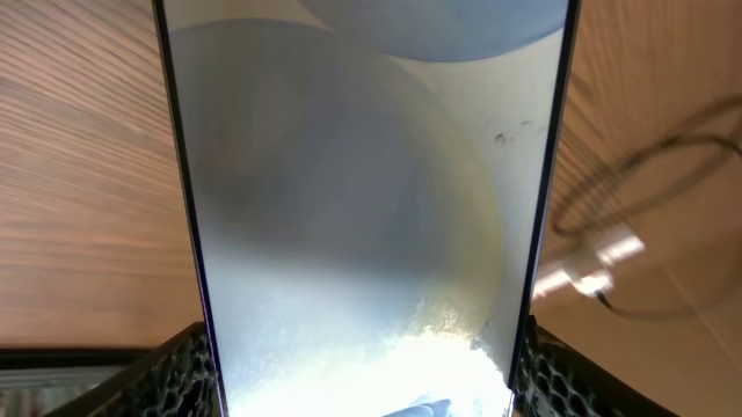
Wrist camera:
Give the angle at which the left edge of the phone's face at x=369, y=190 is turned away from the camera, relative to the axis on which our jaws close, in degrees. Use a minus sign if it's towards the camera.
-2
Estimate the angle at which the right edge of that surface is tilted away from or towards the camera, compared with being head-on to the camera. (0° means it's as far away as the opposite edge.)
Away from the camera by 1°
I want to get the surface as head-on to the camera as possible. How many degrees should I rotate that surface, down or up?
Turn it up by 15°
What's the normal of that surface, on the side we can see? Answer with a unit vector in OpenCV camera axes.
x=0.02, y=0.30, z=-0.95
